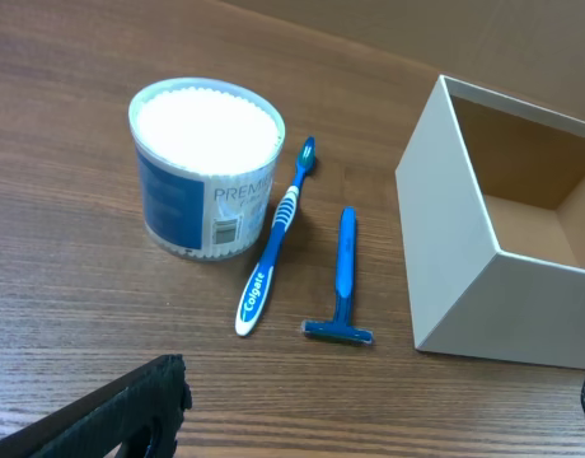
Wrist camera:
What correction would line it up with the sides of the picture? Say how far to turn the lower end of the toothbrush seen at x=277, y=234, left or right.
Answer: Turn it right by 21°
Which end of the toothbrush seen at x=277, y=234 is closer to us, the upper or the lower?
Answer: Lower
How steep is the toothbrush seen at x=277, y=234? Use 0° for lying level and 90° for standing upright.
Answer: 1°
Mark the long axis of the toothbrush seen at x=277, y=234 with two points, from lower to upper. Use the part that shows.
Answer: x=239, y=335 and x=314, y=138
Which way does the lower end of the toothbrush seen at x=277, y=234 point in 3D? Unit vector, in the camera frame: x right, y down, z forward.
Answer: (-0.24, 0.70, -0.68)
